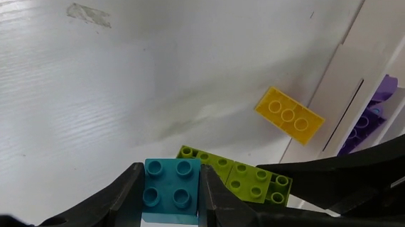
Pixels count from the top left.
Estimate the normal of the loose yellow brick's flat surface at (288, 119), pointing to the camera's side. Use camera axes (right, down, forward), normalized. x=-0.44, y=-0.16, z=-0.88
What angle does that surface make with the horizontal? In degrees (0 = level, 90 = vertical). 63°
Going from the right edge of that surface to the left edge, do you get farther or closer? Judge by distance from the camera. farther
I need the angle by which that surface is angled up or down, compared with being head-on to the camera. 8° up
